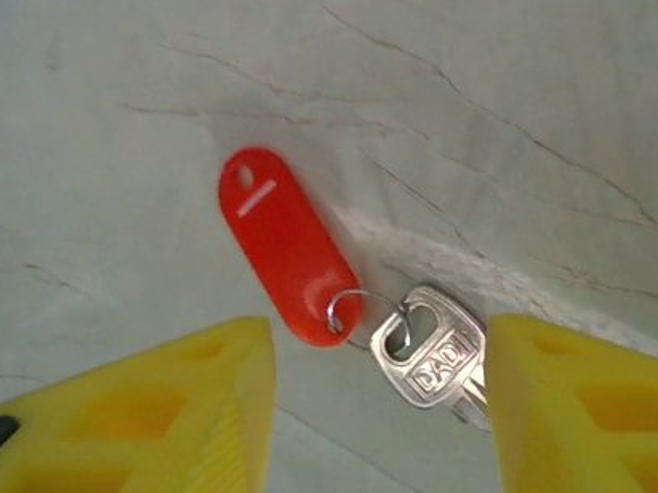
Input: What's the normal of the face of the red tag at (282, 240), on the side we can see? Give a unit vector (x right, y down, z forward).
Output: x=-0.52, y=0.18, z=-0.84
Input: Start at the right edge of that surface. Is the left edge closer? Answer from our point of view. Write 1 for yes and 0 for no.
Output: 0
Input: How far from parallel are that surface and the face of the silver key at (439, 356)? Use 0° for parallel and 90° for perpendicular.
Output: 7 degrees
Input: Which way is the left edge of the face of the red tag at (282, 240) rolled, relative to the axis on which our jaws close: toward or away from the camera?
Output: Away from the camera
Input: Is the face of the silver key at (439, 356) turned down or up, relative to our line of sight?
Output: Down
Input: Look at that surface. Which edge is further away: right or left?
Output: The left edge
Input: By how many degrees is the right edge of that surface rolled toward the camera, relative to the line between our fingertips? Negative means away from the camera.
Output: 27
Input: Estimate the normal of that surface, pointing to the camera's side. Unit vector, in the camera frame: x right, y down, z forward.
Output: x=-0.51, y=0.29, z=-0.81
